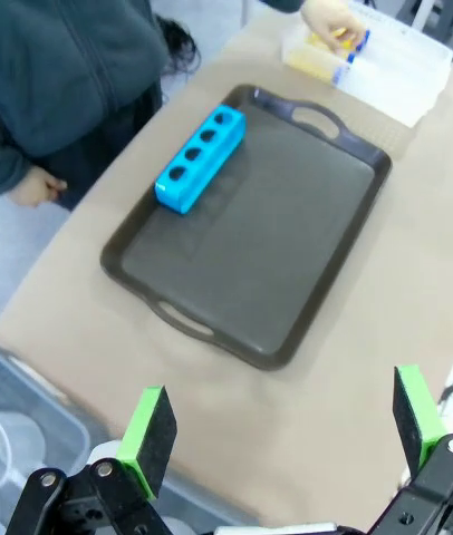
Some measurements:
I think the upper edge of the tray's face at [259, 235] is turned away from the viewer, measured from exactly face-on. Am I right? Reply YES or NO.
YES
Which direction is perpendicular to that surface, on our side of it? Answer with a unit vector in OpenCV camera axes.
x=0.02, y=-0.33, z=-0.95
